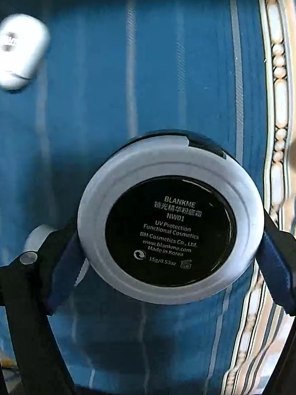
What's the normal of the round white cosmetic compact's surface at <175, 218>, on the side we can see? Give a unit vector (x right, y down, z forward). x=-0.14, y=0.30, z=-0.94
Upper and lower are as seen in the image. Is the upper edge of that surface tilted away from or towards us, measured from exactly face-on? Towards
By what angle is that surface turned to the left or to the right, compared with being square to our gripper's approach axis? Left by 3 degrees
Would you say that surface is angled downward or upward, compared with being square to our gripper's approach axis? Up
